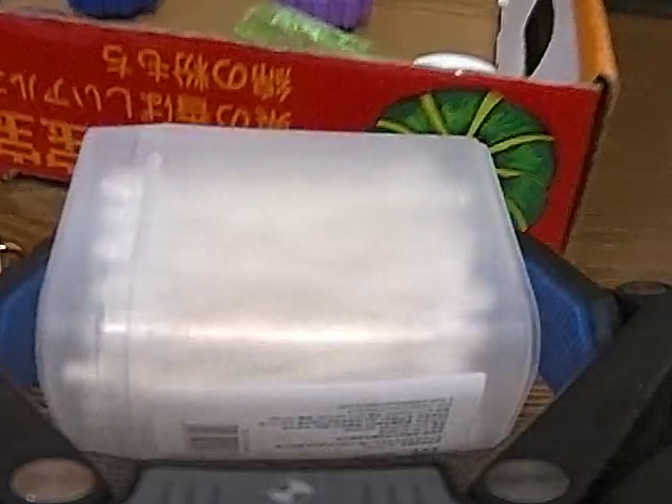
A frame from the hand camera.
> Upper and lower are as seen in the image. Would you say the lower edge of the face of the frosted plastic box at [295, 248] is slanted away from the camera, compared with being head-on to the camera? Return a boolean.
false
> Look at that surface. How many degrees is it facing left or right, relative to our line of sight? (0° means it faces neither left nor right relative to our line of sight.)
5 degrees right
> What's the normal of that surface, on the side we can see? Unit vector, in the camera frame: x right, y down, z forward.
x=0.10, y=-0.69, z=-0.71
